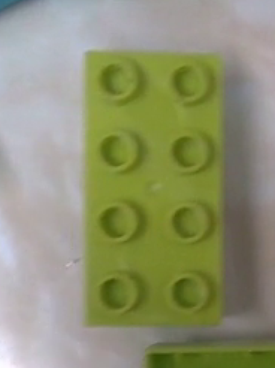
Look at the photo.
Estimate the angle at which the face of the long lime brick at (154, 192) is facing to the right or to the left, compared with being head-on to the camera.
left by 4 degrees
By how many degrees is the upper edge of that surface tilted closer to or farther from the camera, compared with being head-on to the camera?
farther by 7 degrees
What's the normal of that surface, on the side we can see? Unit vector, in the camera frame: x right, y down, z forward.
[-0.09, -0.13, -0.99]
